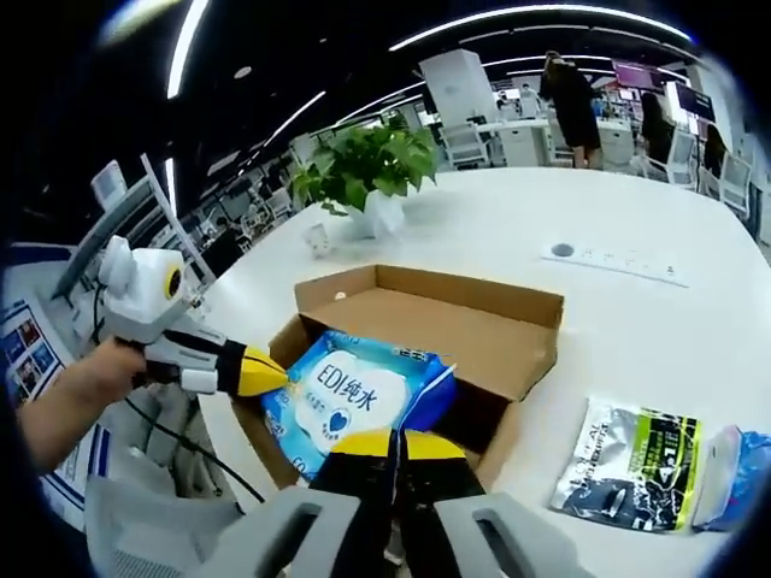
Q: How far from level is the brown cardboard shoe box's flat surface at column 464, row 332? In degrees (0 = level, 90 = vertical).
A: 29 degrees
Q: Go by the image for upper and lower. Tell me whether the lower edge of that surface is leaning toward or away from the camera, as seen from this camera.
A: Toward
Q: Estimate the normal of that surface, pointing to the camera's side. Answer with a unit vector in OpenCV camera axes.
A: [-0.04, -0.97, -0.24]
